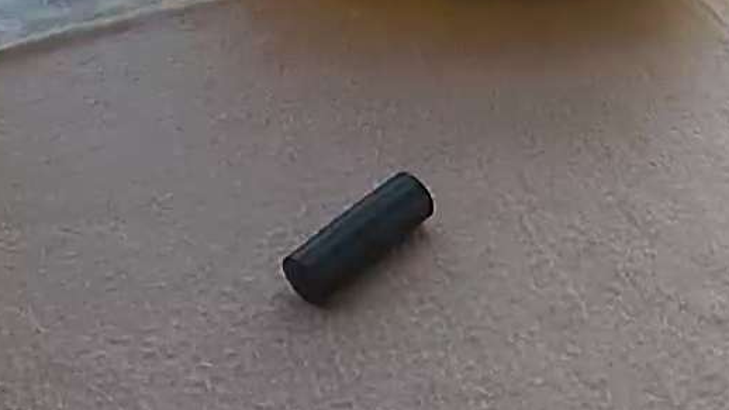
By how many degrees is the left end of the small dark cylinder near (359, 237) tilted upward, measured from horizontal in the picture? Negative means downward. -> -37
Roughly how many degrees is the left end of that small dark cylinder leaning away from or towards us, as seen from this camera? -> 30° towards.
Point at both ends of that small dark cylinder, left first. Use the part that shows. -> (292, 288) and (425, 187)
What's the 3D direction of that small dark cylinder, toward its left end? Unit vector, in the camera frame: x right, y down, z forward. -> [-0.68, 0.52, -0.52]
